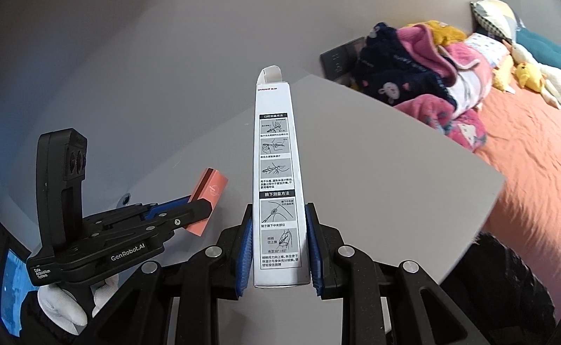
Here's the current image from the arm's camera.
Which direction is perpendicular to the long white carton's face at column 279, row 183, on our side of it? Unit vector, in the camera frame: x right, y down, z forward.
(-0.05, -0.51, -0.86)
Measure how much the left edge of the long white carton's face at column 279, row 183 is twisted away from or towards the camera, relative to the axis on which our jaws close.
away by 3 degrees
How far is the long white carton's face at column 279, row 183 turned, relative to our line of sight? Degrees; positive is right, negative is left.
-3
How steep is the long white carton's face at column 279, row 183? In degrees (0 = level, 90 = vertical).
20 degrees
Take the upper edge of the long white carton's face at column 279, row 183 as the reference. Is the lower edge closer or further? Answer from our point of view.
closer
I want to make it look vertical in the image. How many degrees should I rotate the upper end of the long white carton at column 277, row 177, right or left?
turn it right by 3 degrees
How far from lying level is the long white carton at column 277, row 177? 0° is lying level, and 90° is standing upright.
11 degrees
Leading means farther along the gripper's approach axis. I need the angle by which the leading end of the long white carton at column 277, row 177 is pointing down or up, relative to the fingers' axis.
up by 40 degrees
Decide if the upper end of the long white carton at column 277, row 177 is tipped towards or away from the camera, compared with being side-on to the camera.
away
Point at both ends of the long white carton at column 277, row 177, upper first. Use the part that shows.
column 273, row 66 and column 283, row 287
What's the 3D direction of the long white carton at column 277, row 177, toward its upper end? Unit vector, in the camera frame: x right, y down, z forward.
(-0.05, -0.86, 0.51)
